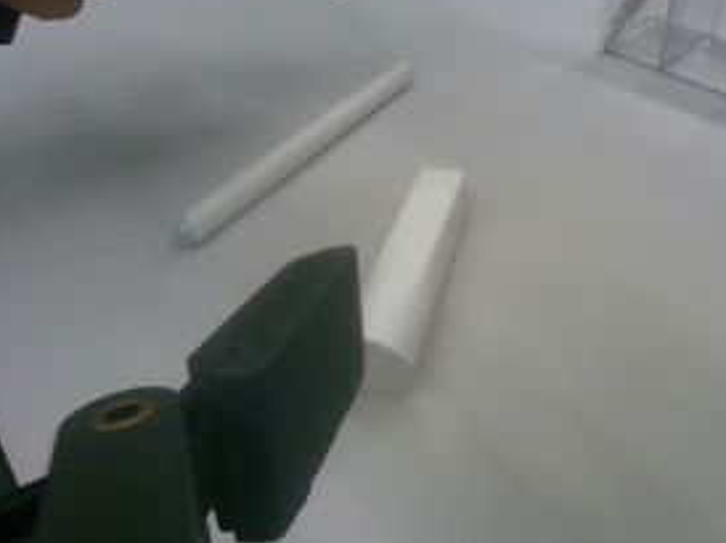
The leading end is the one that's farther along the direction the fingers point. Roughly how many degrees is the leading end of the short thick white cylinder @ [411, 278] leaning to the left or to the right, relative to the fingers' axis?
Right by 7°
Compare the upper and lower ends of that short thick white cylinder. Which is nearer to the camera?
Lower
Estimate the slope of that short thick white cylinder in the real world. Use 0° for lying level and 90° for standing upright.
2°
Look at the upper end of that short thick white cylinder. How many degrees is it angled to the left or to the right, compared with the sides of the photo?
Right by 18°
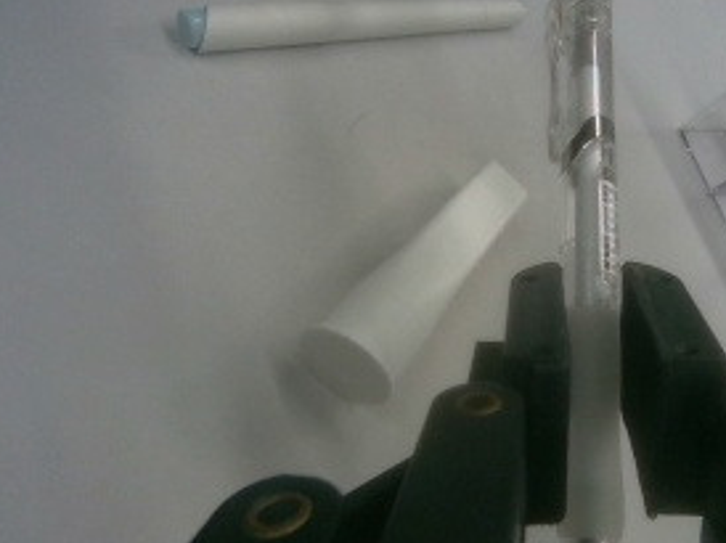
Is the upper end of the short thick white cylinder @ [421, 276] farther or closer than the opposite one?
Farther
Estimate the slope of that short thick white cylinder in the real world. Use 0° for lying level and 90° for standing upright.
3°
